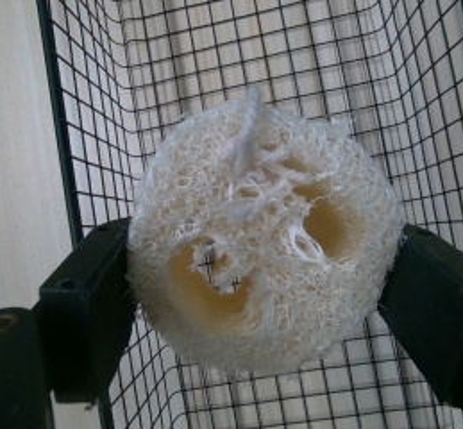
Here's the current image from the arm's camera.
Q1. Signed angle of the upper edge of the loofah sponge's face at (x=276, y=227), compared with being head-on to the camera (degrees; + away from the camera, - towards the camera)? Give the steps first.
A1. Normal (right, down, forward): [0.08, 0.01, -1.00]
Result: -3

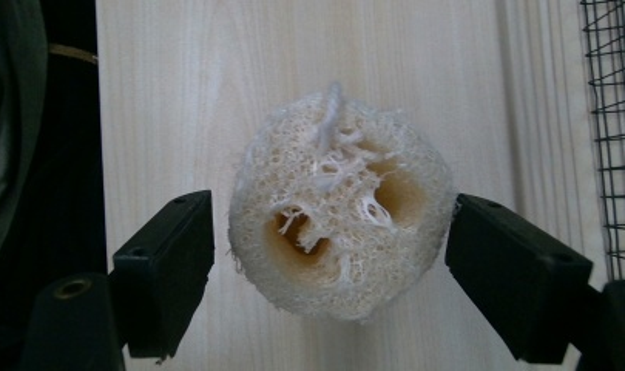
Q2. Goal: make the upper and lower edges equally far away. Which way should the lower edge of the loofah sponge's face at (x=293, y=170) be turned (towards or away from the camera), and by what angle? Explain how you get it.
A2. Normal (right, down, forward): [0.07, 0.13, -0.99]
Result: Turn it 5 deg towards the camera.

